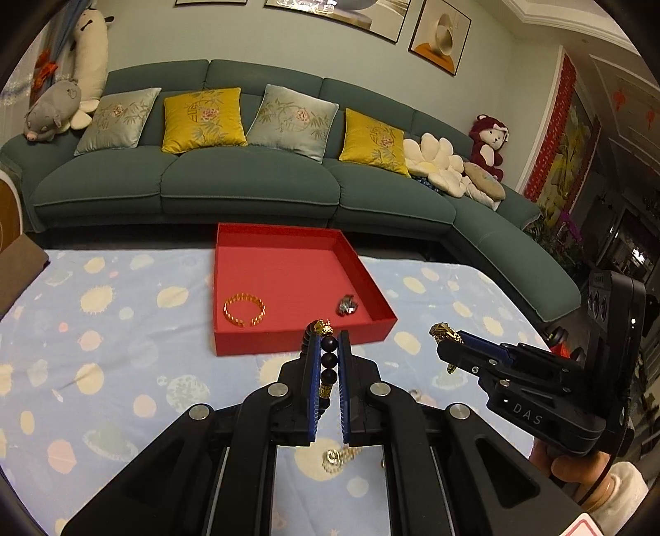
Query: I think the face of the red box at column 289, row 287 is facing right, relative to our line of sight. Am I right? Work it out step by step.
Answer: Normal (right, down, forward): x=0.26, y=-0.79, z=-0.56
Result: yes
